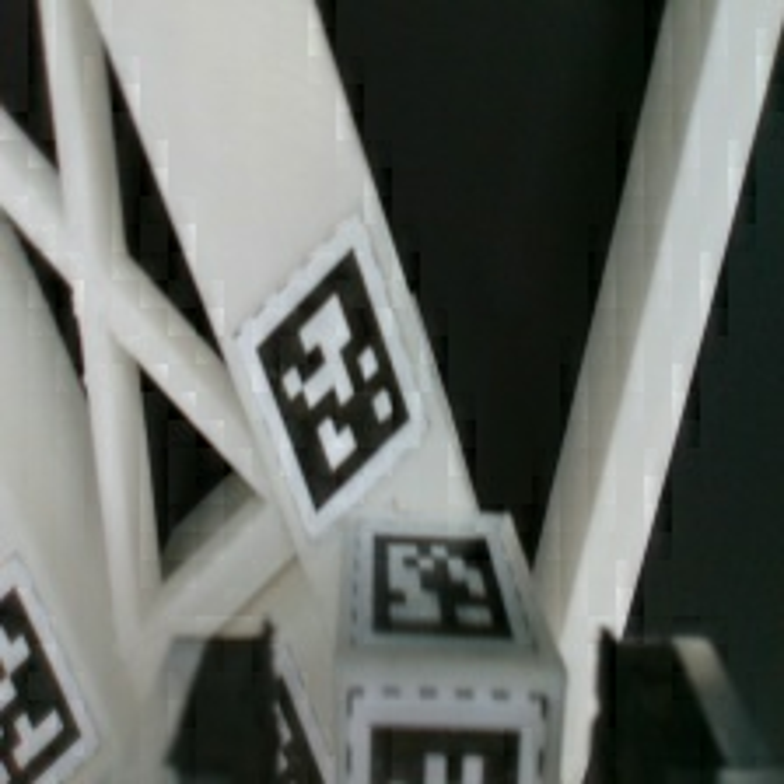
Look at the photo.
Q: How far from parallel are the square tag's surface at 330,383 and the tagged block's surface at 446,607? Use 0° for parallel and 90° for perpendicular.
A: 89°
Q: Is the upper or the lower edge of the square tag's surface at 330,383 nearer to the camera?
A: the upper edge
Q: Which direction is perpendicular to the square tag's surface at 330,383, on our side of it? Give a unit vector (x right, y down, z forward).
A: [0.02, 0.26, -0.96]
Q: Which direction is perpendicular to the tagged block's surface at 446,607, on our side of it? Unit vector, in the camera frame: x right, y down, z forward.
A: [0.03, -0.96, -0.27]
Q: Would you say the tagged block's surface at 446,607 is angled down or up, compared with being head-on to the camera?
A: up
